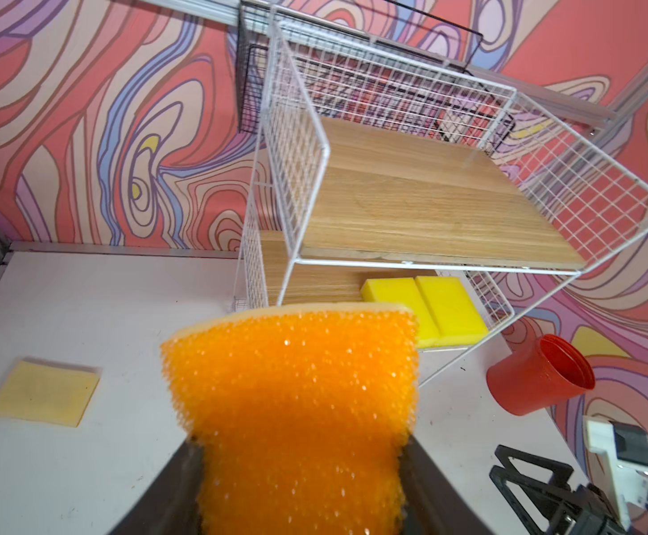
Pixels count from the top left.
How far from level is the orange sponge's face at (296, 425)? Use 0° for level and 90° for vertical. 38 degrees
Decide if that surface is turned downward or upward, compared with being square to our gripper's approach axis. Upward
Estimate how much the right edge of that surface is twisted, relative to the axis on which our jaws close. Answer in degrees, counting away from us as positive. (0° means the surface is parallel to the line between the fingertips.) 1
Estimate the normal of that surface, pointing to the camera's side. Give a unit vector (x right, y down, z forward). [0.11, -0.06, -0.99]
